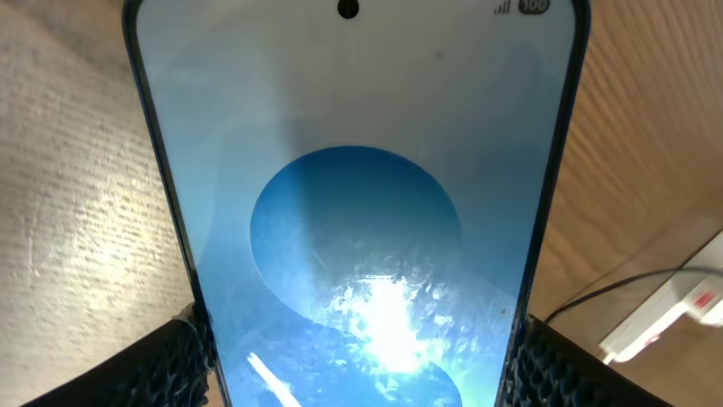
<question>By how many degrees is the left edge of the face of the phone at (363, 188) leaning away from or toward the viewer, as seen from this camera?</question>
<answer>away from the viewer by 3 deg</answer>
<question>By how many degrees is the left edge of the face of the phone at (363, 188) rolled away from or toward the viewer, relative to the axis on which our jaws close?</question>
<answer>away from the viewer by 2 deg</answer>
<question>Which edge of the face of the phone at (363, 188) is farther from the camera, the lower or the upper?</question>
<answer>the lower edge</answer>
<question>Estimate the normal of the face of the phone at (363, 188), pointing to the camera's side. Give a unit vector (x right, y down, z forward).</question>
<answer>x=-0.05, y=0.39, z=-0.92</answer>
